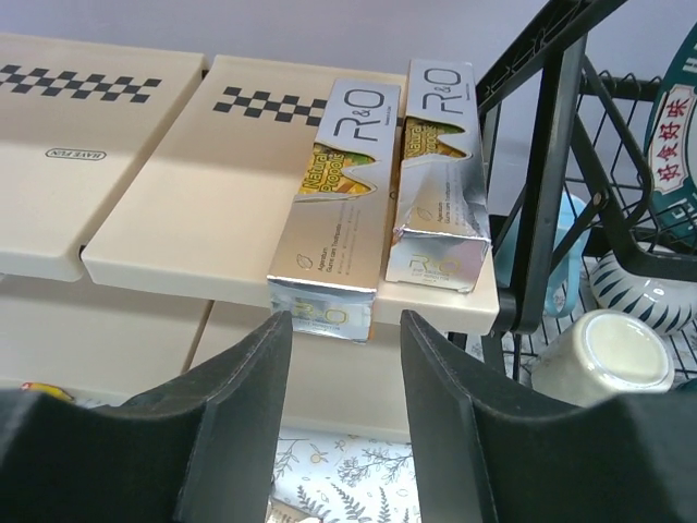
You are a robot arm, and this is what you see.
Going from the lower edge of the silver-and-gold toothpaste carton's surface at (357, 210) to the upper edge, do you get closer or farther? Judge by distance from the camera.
farther
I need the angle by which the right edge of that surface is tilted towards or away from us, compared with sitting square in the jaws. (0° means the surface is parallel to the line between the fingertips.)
away by 4 degrees
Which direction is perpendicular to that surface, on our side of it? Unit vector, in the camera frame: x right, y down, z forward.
x=0.07, y=-0.64, z=-0.77
